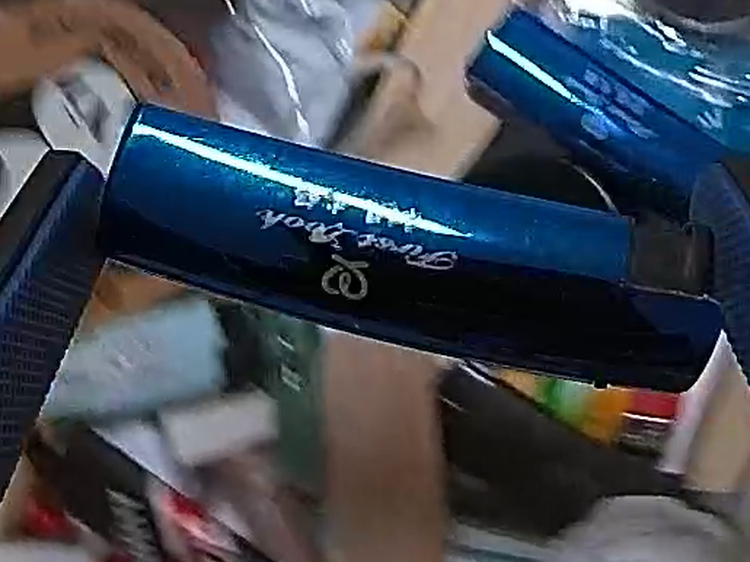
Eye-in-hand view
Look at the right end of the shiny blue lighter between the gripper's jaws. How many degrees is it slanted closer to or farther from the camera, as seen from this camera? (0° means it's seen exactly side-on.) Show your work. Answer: Ends: right (720, 323); left (108, 174)
Axis, left to right (right, down, forward): (0.96, 0.25, -0.10)
Result: 4 deg closer to the camera
